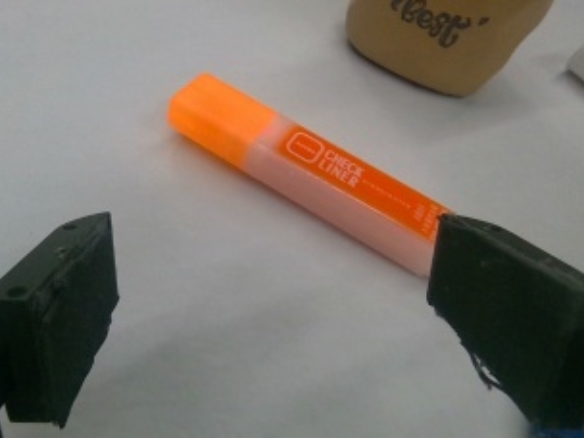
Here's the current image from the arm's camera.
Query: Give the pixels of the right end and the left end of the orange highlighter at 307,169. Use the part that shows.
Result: 444,251 and 176,91
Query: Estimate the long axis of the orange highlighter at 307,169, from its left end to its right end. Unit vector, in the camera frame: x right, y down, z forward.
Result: x=0.84, y=0.54, z=-0.08
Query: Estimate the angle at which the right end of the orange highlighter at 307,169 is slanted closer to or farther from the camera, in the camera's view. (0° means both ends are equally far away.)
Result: closer by 7 degrees
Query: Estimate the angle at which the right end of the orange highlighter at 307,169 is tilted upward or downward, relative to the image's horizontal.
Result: down by 31 degrees
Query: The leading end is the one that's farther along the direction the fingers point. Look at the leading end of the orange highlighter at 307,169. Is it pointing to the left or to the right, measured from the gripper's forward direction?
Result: left
